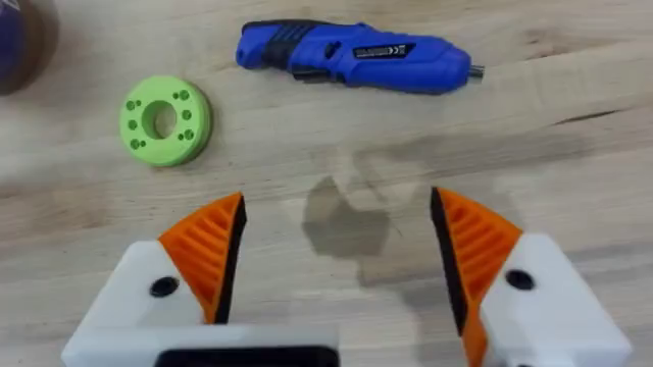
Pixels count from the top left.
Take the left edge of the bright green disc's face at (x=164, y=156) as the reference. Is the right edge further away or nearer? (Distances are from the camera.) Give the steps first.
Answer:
Normal (right, down, forward): [-0.17, -0.01, -0.99]
Result: Nearer.
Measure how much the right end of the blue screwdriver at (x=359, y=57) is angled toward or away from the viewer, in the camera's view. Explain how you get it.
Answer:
Ends: right (x=483, y=74); left (x=236, y=40)
Axis, left to right (right, down, forward): [0.95, 0.21, -0.22]
Result: 13° toward.
